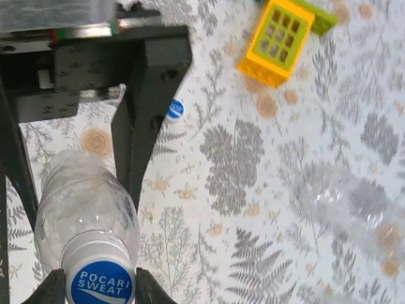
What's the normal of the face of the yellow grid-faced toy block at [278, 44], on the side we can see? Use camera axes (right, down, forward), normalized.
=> (0.33, -0.23, -0.91)
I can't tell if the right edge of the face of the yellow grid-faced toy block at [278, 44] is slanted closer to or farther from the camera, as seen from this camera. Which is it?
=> farther from the camera
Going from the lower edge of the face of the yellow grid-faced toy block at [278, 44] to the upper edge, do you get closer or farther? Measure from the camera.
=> farther
